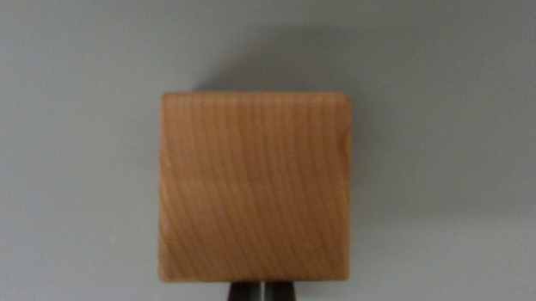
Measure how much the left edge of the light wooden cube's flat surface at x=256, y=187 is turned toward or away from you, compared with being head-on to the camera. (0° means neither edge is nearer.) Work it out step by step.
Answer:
Normal (right, down, forward): (0.03, 0.14, -0.99)
Result: 1 deg toward
